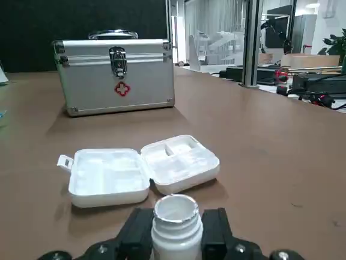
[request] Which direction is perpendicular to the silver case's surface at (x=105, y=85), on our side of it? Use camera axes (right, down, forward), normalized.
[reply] x=0.24, y=0.31, z=-0.92
